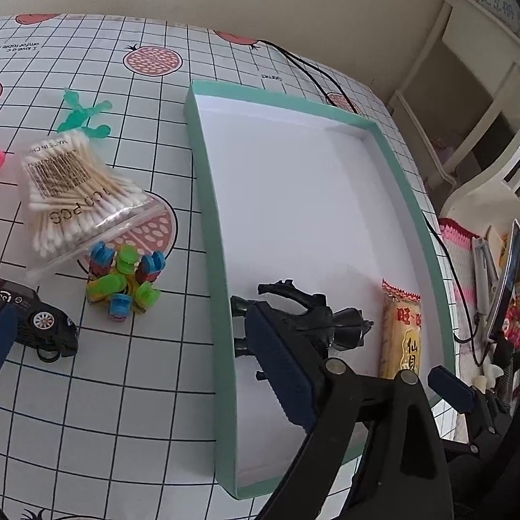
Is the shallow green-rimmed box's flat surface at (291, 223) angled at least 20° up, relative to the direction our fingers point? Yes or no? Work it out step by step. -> Normal (right, down, forward): x=0.43, y=-0.37, z=-0.82
Fingers: x=-0.41, y=-0.38, z=0.83
Result: Yes.
